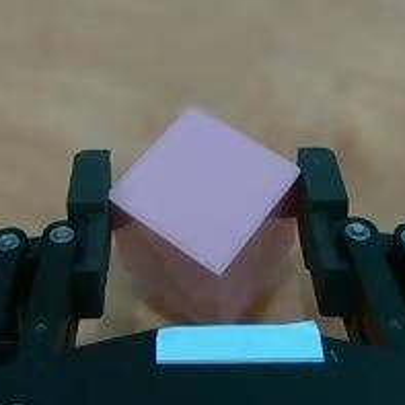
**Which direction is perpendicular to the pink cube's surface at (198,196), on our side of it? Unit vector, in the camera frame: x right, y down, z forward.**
(-0.04, -0.56, -0.83)

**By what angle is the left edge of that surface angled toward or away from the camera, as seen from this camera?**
3° away

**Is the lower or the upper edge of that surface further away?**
upper

